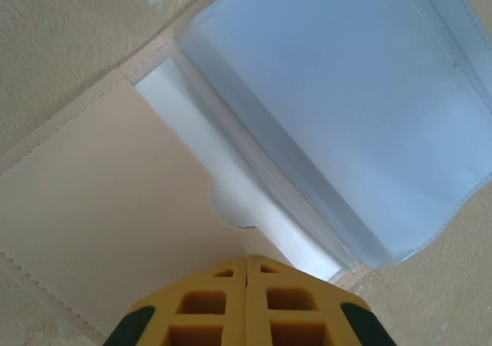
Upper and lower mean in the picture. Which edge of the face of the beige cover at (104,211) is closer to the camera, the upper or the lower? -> Upper
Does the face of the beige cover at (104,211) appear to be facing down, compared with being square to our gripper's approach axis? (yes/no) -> No
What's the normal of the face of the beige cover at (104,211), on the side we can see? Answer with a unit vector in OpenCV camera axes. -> [0.10, 0.22, -0.97]
